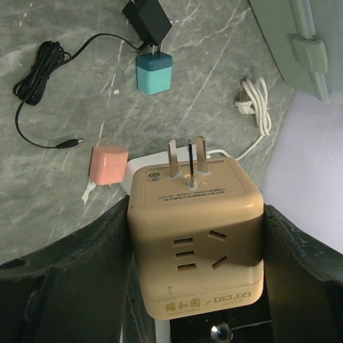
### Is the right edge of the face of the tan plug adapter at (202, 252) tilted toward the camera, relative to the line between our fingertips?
No.

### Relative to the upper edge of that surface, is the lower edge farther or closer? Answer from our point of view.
Farther.

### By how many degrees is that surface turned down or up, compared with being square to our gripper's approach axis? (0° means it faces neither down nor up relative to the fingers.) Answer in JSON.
{"direction": "up", "degrees": 31}

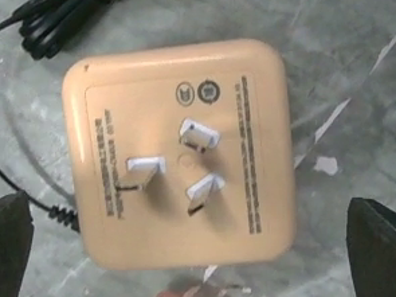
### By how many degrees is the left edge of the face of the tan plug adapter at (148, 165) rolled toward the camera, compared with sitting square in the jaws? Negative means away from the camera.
-4

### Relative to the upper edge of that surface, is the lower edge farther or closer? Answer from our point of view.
Farther.

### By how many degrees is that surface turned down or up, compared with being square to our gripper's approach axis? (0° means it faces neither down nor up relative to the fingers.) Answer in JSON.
{"direction": "up", "degrees": 41}

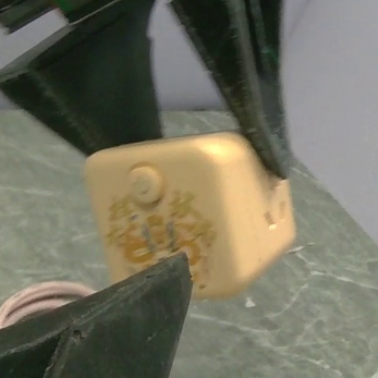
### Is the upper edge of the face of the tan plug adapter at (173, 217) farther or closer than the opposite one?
Closer.

